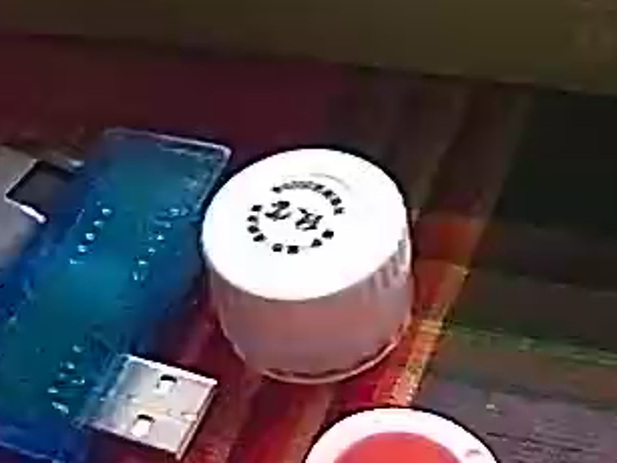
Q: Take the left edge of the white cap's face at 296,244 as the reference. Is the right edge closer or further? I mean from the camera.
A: closer
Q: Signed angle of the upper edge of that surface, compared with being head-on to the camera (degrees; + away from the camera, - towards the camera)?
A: 41
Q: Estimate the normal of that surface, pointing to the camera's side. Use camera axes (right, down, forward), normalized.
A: (-0.13, -0.66, -0.74)
